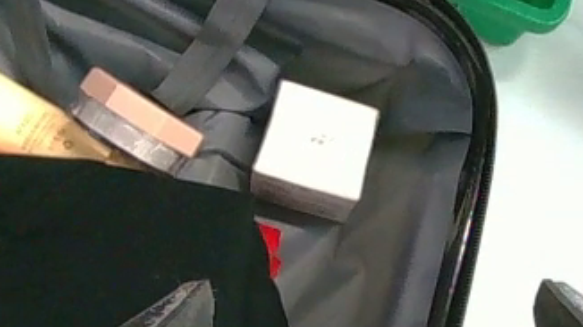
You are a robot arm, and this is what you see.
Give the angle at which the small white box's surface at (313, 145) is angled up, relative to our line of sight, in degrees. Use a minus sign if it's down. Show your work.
Normal (right, down, forward): x=0.07, y=-0.33, z=-0.94
Result: 21
